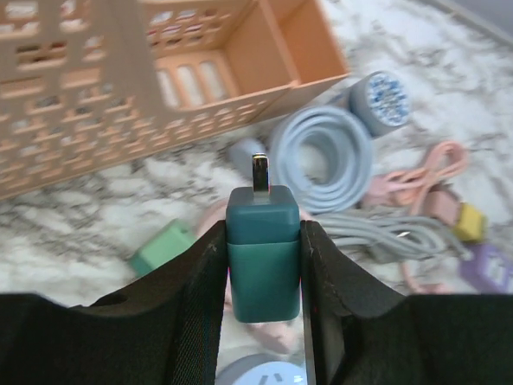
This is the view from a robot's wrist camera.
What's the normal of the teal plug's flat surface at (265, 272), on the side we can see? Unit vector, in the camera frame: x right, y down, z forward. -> (0.03, 0.26, -0.97)
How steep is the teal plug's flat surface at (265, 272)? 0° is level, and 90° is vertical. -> 36 deg
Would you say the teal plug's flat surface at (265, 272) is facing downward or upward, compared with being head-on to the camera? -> Downward
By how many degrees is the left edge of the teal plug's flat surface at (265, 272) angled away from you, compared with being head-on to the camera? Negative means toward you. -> -4
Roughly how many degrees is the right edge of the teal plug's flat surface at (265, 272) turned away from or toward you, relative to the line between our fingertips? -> Away from me by 5 deg
